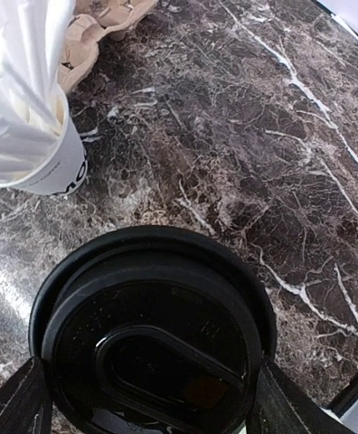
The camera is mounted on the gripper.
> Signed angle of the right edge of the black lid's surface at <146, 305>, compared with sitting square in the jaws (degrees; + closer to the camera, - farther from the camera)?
0
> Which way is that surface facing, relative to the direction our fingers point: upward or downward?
upward
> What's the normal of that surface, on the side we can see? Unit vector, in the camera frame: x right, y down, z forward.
(0.09, 0.02, -1.00)
